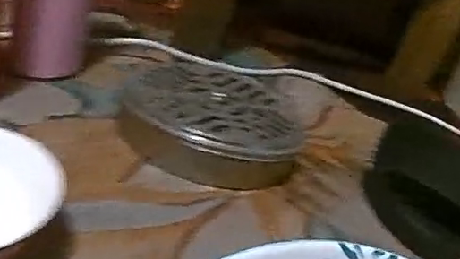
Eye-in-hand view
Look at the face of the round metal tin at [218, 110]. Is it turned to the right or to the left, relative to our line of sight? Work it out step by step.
Normal (right, down, forward): (0.32, -0.83, -0.45)
Result: To the right.

